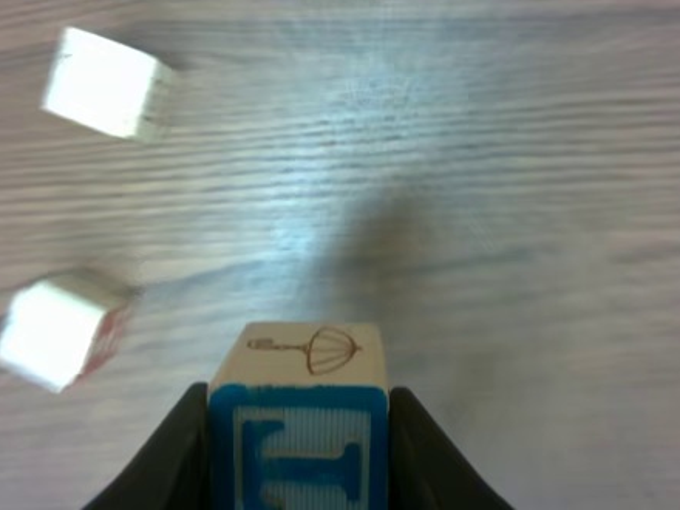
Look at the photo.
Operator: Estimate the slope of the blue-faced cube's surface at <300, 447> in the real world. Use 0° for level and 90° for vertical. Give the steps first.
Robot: Normal (right, down, forward): (0.00, 0.20, -0.98)
Up: (-0.07, 0.13, -0.99)
Result: 6°
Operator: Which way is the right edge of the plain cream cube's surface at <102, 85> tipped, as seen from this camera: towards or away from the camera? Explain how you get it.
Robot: Normal (right, down, forward): (-0.07, 0.15, -0.99)
Result: Towards
